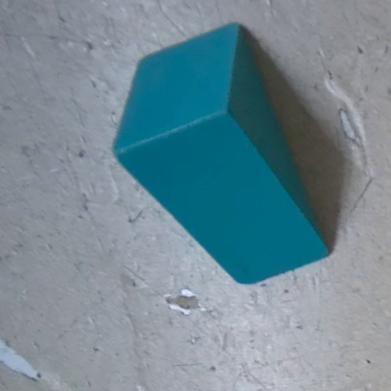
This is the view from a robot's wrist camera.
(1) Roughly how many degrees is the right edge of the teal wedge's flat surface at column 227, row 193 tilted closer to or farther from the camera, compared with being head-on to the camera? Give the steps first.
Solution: Normal (right, down, forward): x=-0.20, y=0.54, z=-0.81
Result: Closer by 12 degrees
